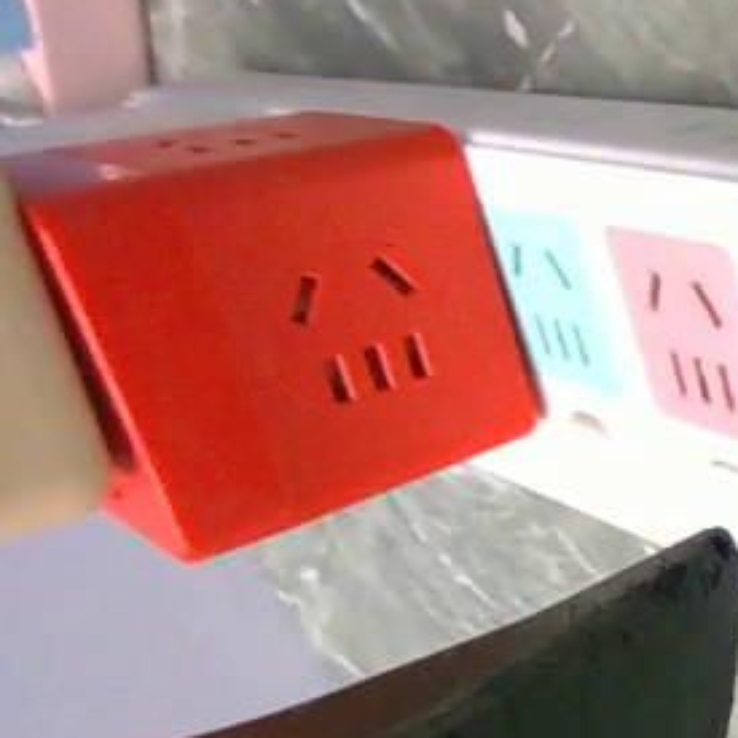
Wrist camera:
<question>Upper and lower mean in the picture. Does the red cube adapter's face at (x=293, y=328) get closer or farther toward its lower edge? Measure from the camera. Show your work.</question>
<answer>Normal (right, down, forward): [0.40, 0.16, -0.90]
Result: Farther.</answer>
